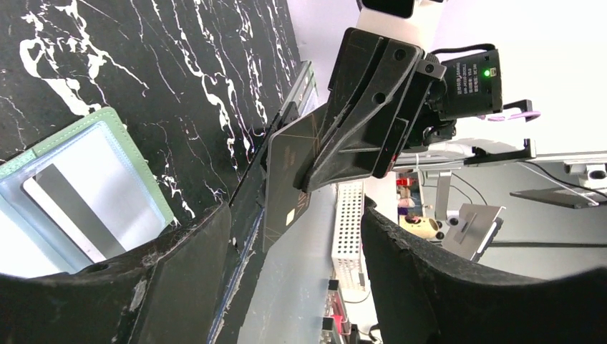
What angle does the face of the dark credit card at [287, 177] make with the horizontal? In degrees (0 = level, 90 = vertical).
28°
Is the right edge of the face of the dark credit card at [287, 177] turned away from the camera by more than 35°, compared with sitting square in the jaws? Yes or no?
yes
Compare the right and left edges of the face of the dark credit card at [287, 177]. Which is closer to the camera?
the left edge
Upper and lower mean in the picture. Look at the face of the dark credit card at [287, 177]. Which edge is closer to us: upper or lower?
the upper edge
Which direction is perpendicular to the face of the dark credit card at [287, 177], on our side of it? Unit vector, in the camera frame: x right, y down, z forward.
x=0.84, y=0.40, z=-0.38
